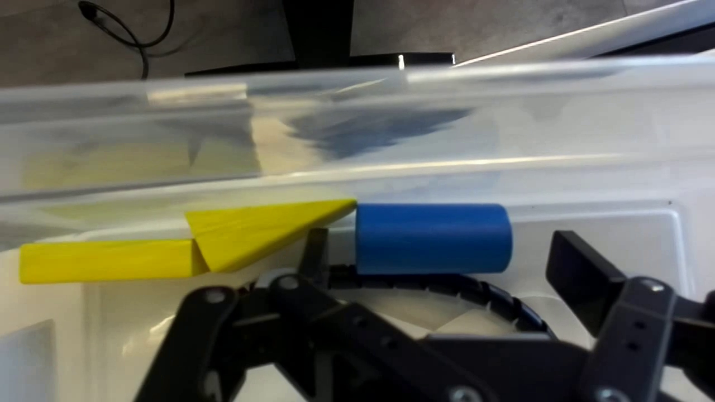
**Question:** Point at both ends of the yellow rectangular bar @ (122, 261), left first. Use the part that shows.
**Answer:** (19, 263) and (207, 259)

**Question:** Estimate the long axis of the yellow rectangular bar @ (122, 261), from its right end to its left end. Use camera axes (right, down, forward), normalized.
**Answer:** [-1.00, 0.01, -0.06]

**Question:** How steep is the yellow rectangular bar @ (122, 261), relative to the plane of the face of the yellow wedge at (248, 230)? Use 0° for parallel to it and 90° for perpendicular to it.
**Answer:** 6 degrees

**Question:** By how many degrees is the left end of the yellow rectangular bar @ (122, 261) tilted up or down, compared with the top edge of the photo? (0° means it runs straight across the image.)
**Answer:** down by 1 degree

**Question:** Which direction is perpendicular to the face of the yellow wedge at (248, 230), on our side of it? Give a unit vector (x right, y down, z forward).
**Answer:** [0.16, 0.03, -0.99]

